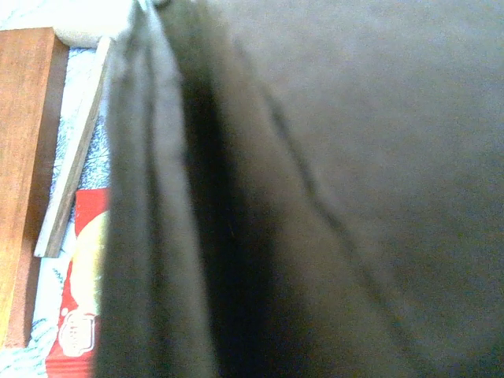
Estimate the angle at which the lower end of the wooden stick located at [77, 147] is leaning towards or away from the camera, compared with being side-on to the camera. towards the camera by 22 degrees
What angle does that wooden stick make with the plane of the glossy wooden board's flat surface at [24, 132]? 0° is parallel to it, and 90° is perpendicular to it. 2 degrees
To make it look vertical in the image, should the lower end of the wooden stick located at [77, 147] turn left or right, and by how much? turn it right by 16 degrees
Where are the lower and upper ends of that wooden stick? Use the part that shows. [46, 257] and [109, 38]
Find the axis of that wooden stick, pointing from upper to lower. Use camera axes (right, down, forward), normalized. [-0.09, 0.95, -0.31]
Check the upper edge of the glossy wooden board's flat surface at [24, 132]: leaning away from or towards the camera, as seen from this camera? away from the camera
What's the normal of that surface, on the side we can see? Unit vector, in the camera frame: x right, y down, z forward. [0.00, -0.34, -0.94]
